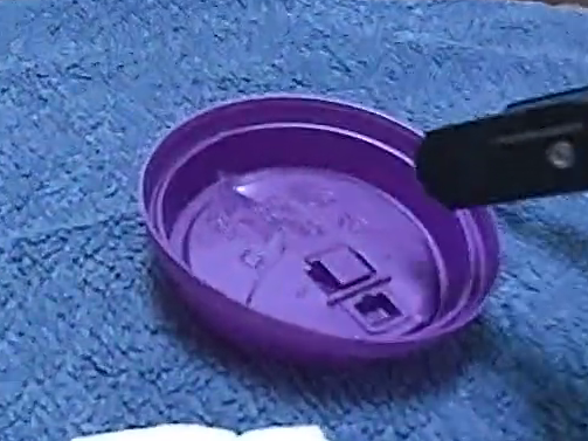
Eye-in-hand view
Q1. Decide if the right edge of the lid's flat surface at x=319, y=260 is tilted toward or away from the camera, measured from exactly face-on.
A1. Away from the camera.

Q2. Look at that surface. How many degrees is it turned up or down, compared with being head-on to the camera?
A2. Up by 47 deg.

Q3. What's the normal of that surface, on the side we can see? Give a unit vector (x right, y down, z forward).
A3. (0.11, -0.76, -0.64)

